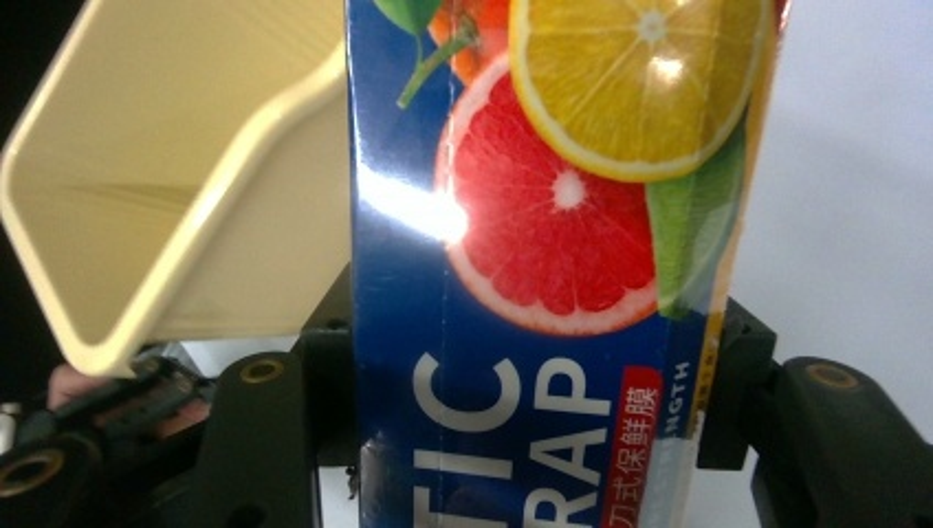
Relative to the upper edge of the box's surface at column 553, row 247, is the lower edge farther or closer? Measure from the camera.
Farther

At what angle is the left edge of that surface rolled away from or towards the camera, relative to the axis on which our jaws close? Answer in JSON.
{"direction": "away", "degrees": 6}

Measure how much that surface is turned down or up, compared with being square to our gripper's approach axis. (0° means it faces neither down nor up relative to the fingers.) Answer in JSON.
{"direction": "up", "degrees": 2}

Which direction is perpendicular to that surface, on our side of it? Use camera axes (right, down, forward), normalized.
[-0.10, 0.28, -0.96]

